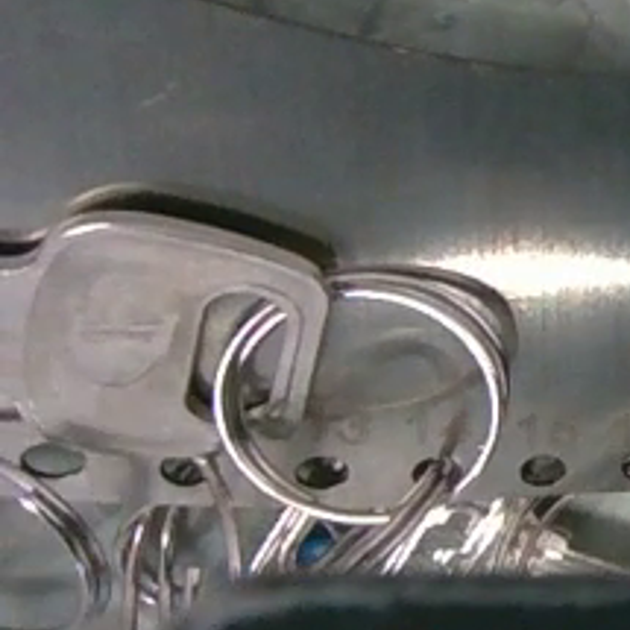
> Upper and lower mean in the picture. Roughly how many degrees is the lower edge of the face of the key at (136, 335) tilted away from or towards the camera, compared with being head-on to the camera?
Away from the camera by 34 deg
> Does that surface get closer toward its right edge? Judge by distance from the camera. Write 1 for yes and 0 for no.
1
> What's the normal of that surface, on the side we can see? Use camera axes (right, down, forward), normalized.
x=-0.12, y=0.54, z=-0.83
